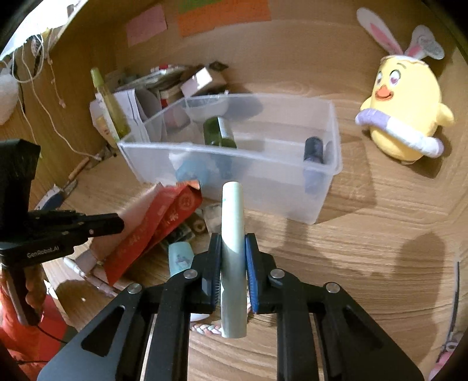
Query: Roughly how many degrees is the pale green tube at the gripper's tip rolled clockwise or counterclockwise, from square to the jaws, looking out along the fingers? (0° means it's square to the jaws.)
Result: counterclockwise by 1 degree
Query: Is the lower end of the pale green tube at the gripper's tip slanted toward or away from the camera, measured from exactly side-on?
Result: toward the camera
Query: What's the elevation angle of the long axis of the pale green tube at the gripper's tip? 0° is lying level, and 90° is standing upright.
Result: 15 degrees
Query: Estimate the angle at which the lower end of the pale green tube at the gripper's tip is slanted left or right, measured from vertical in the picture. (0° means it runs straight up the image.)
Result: right by 1 degree
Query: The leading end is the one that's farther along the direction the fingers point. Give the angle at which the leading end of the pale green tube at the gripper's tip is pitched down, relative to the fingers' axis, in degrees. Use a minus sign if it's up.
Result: -46
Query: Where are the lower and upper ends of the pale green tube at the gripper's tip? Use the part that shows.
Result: (234, 338) and (232, 181)
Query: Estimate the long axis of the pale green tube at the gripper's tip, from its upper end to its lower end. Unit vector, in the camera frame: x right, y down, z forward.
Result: x=0.02, y=0.86, z=-0.51
